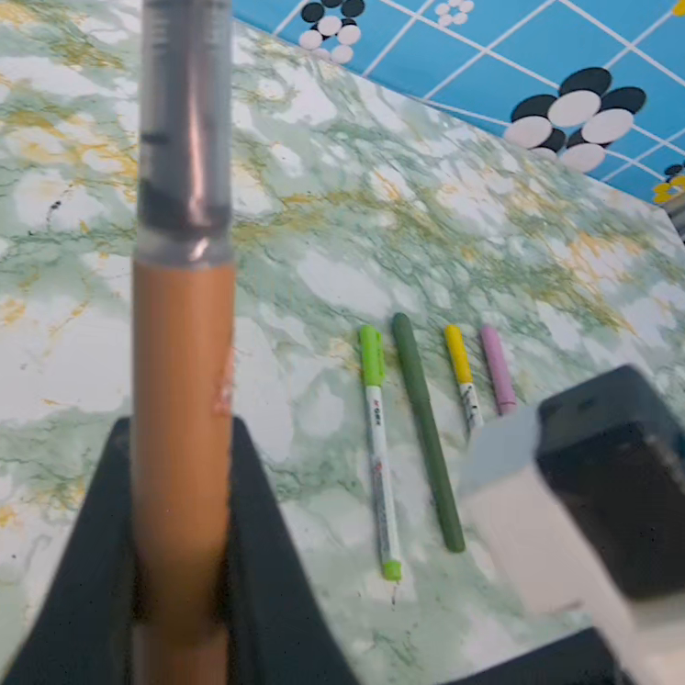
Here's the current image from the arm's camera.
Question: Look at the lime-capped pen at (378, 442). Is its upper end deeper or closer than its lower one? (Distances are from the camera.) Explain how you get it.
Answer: Ends: upper (367, 325); lower (391, 580)
Axis, lower to upper (right, down, forward): x=-0.02, y=-0.90, z=0.43
Result: deeper

